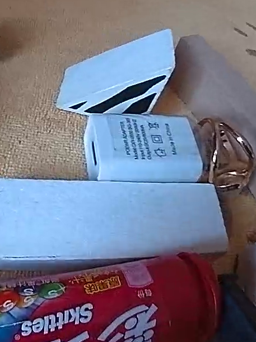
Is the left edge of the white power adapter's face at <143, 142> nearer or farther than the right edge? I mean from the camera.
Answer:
nearer
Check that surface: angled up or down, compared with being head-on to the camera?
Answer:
up
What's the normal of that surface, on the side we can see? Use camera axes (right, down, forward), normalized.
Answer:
x=0.26, y=-0.51, z=-0.82
